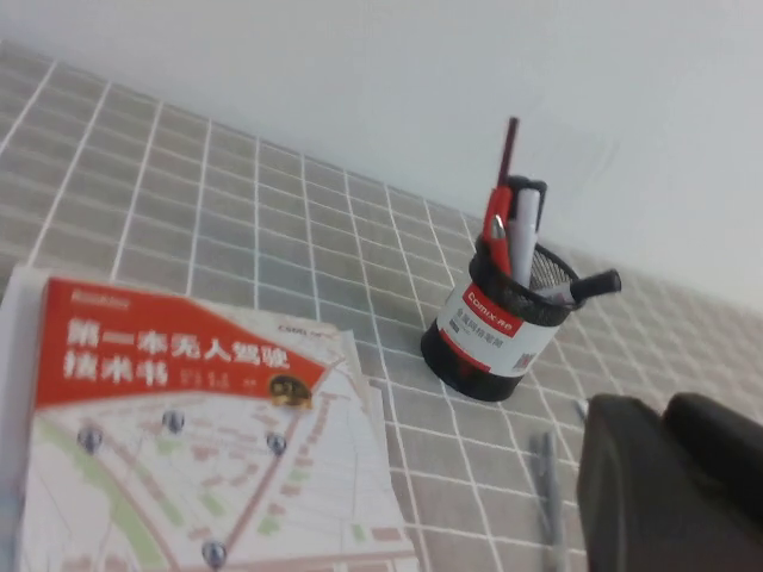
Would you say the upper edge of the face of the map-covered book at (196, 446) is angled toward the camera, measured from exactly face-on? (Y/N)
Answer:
N
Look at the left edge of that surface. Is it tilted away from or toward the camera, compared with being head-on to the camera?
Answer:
Toward.
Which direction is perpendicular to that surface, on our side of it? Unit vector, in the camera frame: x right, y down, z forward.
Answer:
[0.40, -0.76, -0.51]
